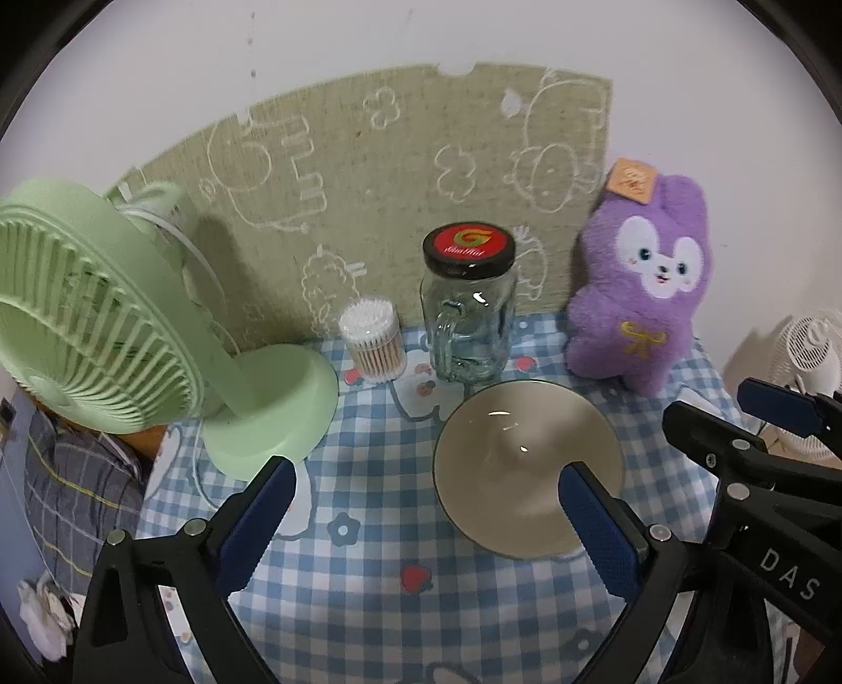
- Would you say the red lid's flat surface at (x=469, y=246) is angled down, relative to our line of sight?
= No.
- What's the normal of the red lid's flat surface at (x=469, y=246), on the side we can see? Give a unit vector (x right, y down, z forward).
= (-0.12, -0.67, -0.73)
